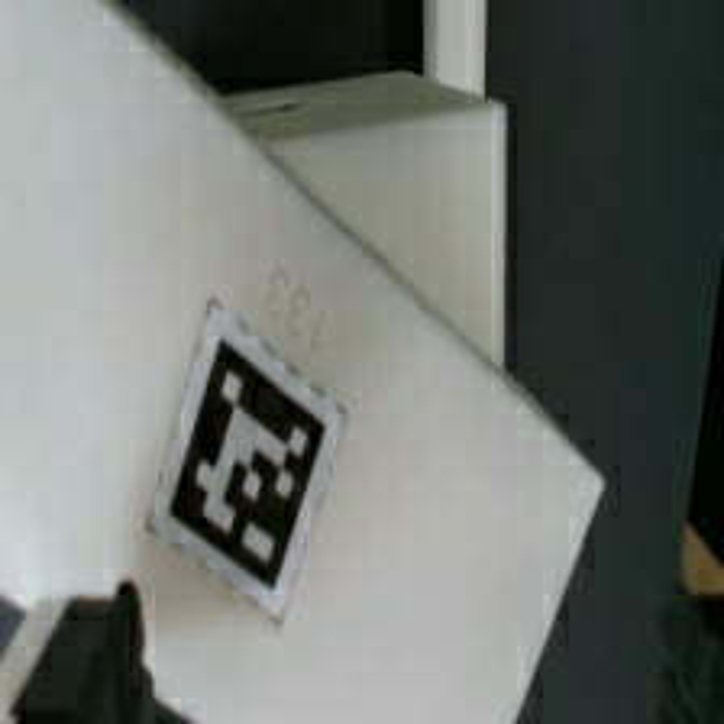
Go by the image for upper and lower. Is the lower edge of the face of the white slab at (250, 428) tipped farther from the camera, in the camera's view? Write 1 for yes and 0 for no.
1

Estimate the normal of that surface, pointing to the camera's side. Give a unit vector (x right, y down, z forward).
(0.13, 0.28, -0.95)

